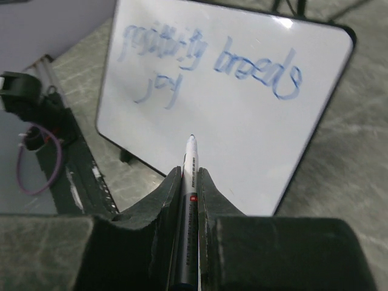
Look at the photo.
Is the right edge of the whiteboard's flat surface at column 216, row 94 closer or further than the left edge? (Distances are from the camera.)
Closer

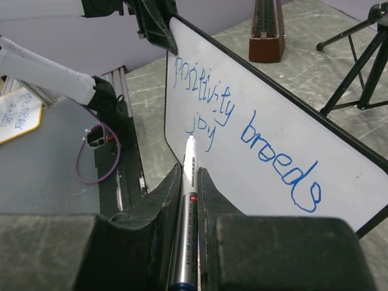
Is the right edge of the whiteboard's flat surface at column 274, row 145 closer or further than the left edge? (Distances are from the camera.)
Closer

